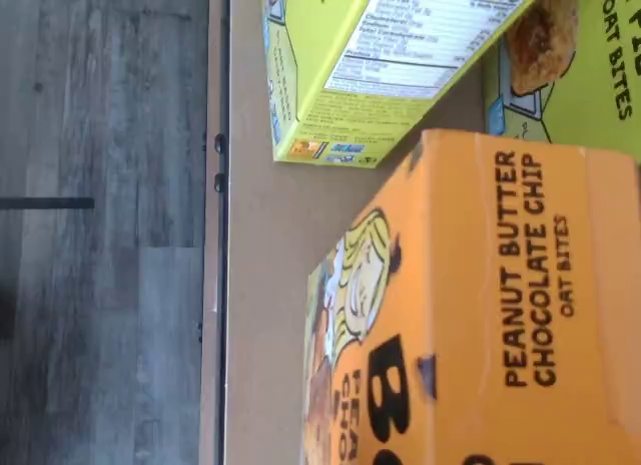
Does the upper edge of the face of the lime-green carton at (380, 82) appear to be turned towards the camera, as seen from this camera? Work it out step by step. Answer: Normal (right, down, forward): x=0.03, y=0.96, z=-0.27
Result: Yes
